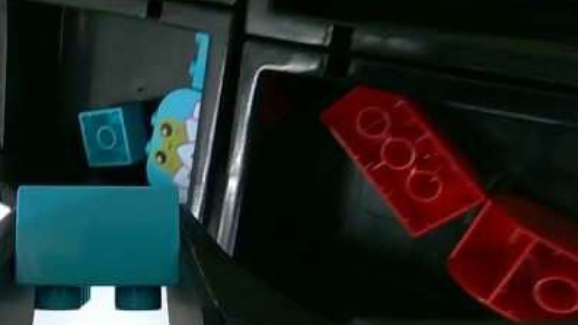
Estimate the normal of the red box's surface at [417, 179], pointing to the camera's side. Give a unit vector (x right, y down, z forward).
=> x=-0.32, y=0.10, z=-0.94
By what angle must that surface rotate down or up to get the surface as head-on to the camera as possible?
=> Turn it 7 deg up.
